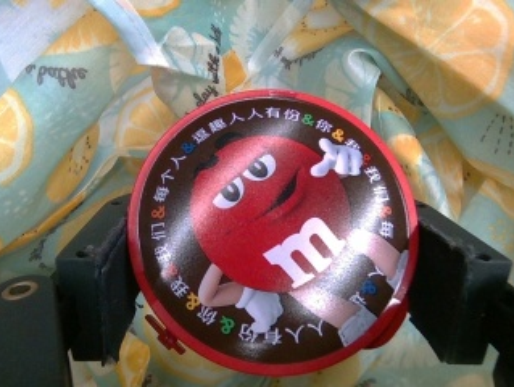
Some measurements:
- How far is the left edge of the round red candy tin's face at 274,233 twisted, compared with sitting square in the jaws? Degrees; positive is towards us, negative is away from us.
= -1
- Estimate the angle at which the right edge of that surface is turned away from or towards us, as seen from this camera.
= 6° away
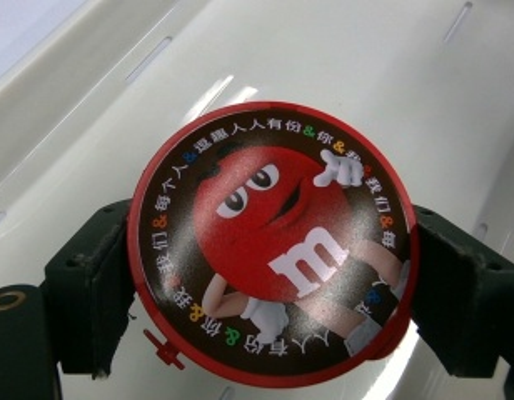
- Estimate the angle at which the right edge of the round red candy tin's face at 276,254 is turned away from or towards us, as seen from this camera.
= 11° away
